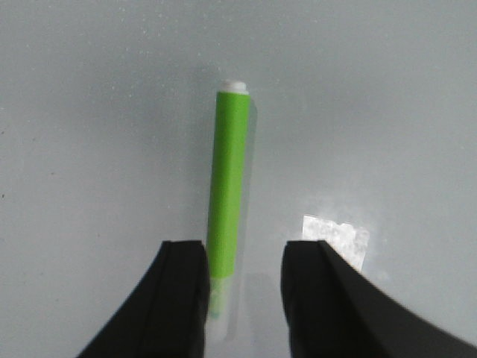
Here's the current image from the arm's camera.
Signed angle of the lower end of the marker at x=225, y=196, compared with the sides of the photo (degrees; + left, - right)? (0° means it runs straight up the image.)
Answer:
4
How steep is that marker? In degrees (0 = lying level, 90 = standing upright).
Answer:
4 degrees
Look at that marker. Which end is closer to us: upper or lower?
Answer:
the upper end
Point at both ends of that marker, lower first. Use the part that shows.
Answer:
x=217, y=319 and x=232, y=80
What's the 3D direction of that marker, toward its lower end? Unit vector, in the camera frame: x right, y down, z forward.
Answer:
x=-0.07, y=0.96, z=0.25
